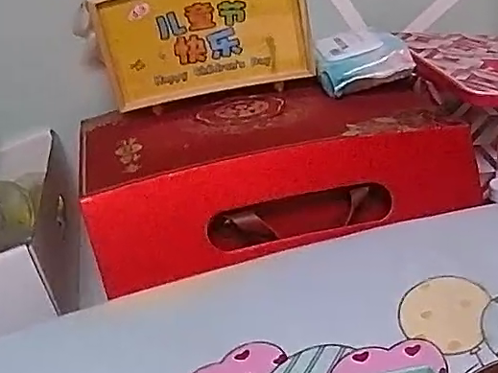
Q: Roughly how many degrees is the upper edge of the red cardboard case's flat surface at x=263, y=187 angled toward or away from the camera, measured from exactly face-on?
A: 1° away
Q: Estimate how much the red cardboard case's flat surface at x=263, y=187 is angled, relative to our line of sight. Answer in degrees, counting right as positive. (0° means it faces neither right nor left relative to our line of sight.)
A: 11
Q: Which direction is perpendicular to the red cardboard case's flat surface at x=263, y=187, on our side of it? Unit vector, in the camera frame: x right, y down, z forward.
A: [0.16, -0.02, -0.99]
